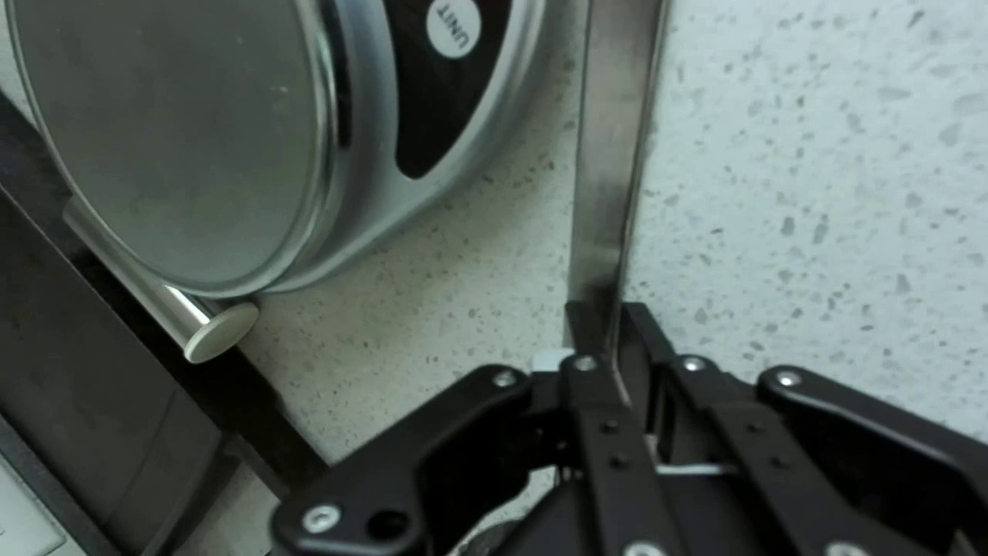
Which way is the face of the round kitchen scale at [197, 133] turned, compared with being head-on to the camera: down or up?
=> down
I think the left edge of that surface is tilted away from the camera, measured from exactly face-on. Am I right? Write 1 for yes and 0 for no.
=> 1
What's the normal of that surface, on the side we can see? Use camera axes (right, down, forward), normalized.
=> (-0.44, 0.33, -0.83)
